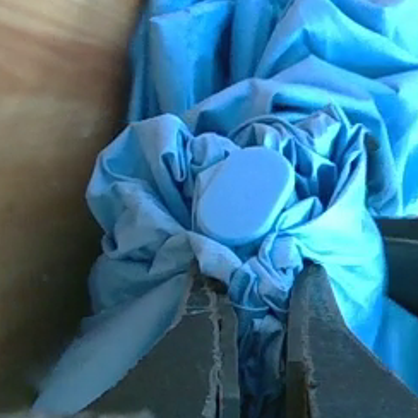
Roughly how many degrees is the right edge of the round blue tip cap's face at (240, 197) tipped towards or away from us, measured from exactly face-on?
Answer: Towards by 10°
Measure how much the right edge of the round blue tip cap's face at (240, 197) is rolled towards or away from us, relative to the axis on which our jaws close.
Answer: Towards by 7°
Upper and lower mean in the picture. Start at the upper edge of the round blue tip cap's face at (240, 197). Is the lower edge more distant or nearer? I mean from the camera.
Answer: Nearer
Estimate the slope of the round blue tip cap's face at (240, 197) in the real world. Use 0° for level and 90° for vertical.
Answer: 79°
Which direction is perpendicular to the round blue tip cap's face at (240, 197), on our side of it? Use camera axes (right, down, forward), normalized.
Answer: [-0.17, -0.56, -0.81]
